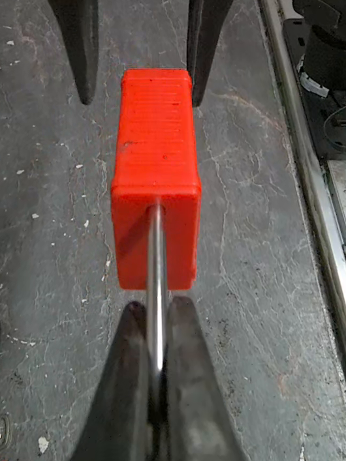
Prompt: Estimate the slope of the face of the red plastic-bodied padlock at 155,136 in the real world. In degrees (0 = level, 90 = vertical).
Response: 8 deg

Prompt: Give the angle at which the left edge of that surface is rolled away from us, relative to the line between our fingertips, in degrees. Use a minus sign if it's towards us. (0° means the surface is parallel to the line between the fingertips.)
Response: 1

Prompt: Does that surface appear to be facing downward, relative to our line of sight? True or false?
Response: false

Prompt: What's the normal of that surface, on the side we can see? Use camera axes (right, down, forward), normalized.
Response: [0.02, -0.59, -0.80]

